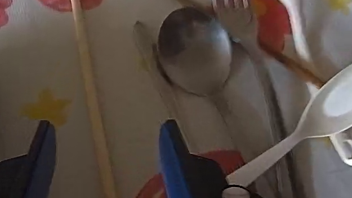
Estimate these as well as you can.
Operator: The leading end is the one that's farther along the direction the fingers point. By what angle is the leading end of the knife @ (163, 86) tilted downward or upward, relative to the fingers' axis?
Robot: Up by 45°
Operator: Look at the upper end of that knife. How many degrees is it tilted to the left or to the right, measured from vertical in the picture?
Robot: Left by 25°
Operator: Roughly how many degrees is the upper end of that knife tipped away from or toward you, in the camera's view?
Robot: Away by 18°
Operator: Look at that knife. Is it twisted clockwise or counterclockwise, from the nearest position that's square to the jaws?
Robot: CCW
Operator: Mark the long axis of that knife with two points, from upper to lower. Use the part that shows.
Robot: (133, 22) and (192, 150)
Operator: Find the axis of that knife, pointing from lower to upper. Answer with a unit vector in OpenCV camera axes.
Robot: x=-0.41, y=-0.88, z=0.26
